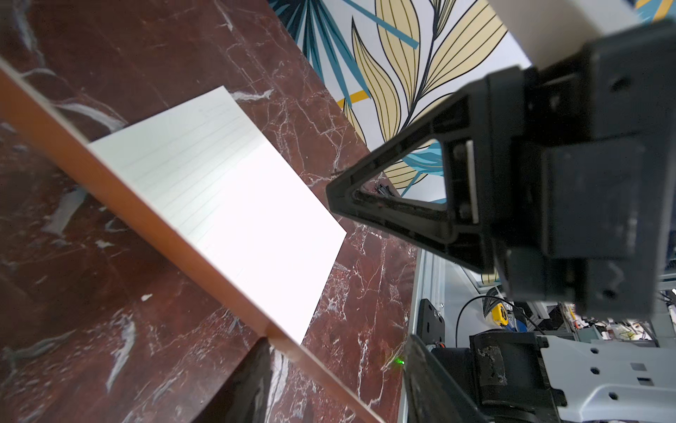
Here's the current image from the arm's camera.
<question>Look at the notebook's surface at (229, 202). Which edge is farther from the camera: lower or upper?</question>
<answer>the upper edge</answer>
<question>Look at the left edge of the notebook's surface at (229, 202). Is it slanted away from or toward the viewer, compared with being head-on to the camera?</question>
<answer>toward the viewer</answer>
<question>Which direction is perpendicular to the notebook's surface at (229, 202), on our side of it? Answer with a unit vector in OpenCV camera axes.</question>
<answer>[0.72, -0.31, -0.62]</answer>
